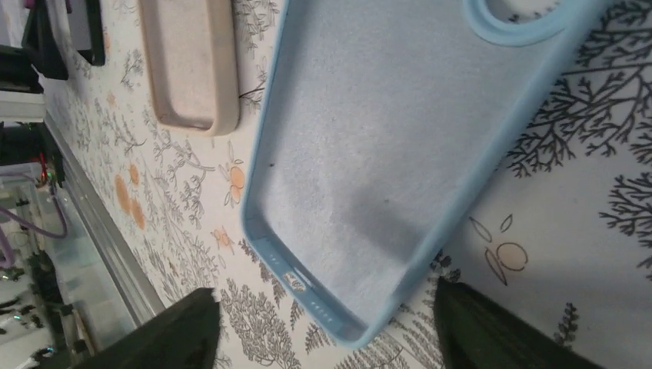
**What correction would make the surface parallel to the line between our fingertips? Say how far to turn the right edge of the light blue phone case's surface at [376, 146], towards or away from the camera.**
turn it away from the camera by 41°

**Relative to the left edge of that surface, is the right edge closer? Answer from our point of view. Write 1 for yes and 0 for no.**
1

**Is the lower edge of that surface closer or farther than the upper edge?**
farther

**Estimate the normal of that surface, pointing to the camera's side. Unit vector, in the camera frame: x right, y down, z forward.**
[-0.68, 0.21, -0.70]

